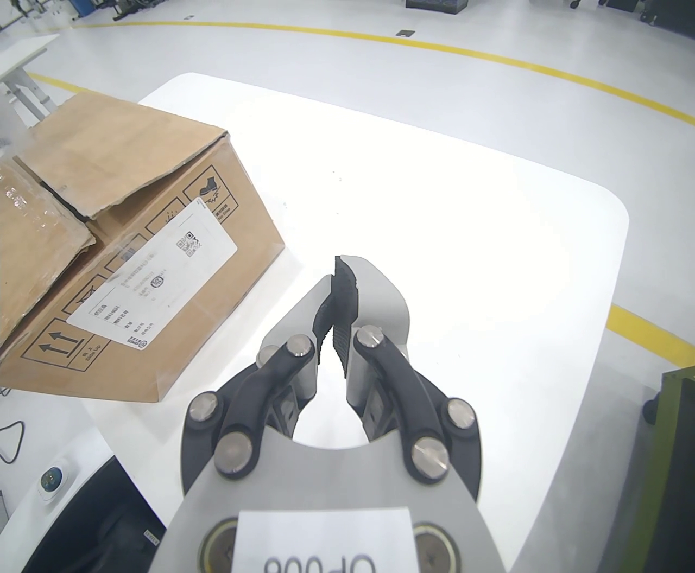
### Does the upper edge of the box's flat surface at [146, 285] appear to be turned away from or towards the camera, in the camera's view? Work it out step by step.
Normal (right, down, forward): (0.85, 0.42, -0.32)
Result: Towards

